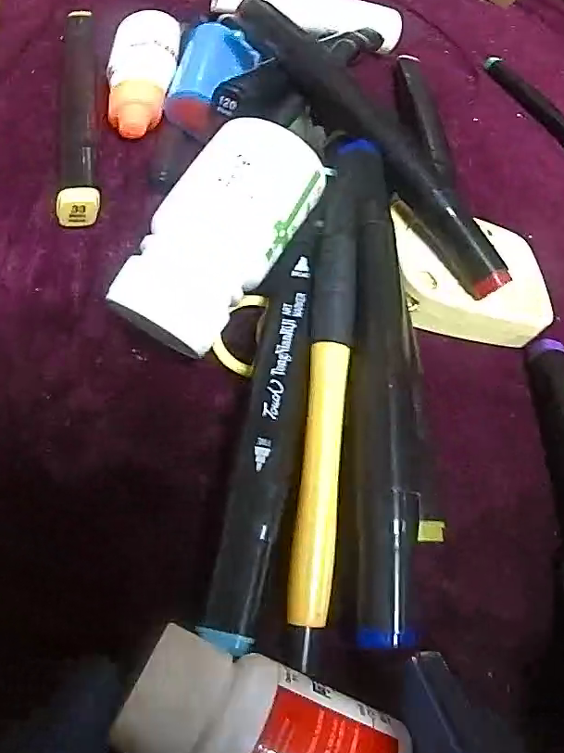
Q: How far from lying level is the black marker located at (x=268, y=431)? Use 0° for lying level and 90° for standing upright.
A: 7 degrees
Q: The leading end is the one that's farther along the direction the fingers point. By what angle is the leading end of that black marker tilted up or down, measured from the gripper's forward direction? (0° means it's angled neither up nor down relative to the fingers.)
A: up by 64 degrees
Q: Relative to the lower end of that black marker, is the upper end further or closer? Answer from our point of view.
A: further
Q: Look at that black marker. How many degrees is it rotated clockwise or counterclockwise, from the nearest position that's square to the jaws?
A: clockwise by 10 degrees
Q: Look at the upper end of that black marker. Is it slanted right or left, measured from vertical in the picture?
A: right
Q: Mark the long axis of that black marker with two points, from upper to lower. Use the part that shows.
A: (x=305, y=208) and (x=232, y=655)
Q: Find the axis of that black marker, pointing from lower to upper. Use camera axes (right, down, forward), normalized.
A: [0.14, -0.90, 0.42]
